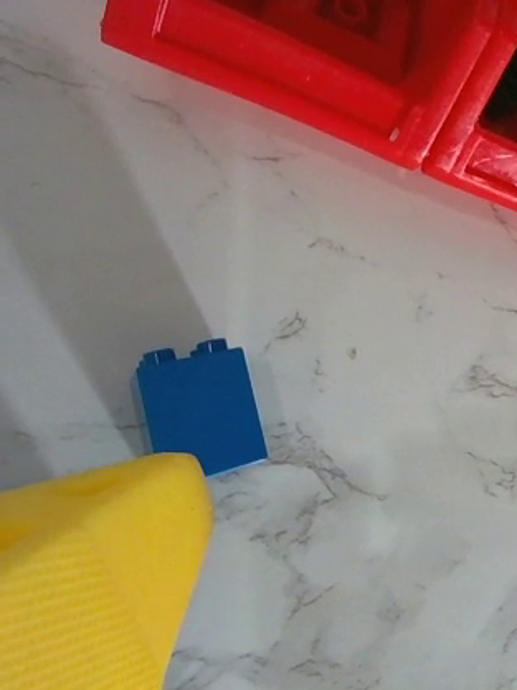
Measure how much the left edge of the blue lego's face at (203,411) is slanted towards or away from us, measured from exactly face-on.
towards by 8°

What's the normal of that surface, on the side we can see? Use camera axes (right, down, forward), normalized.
[0.20, -0.18, -0.96]

